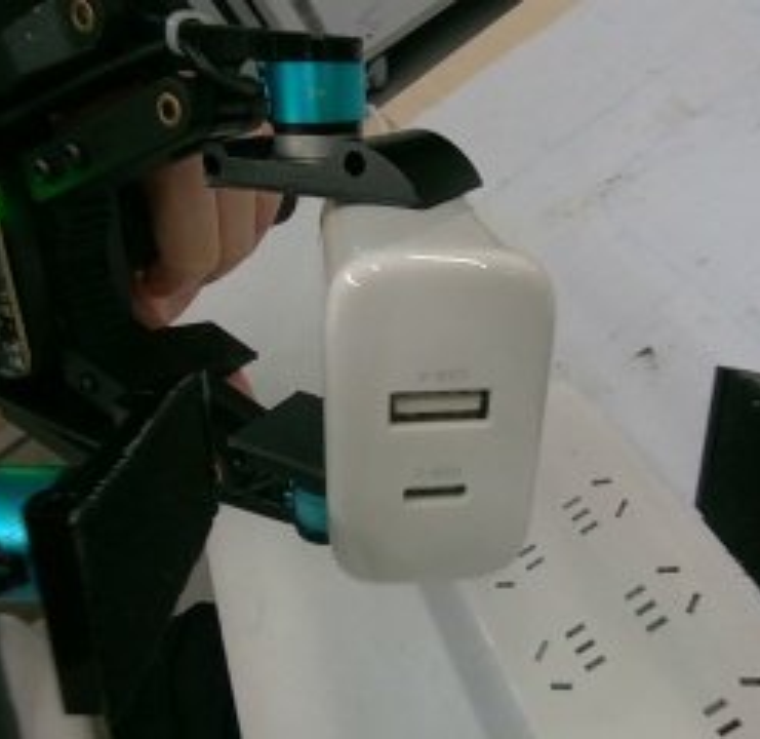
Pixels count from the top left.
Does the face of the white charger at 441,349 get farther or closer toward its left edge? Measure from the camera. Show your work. Normal (right, down, forward): (0.11, 0.37, -0.92)
Result: Closer
